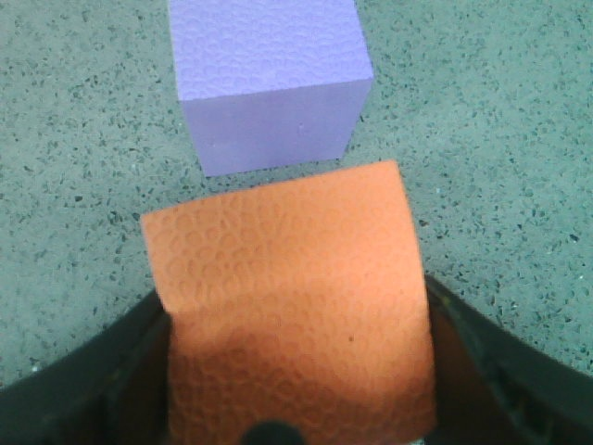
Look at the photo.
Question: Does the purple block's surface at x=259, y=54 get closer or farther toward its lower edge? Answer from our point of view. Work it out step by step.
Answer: Normal (right, down, forward): x=0.07, y=-0.28, z=-0.96
Result: Closer

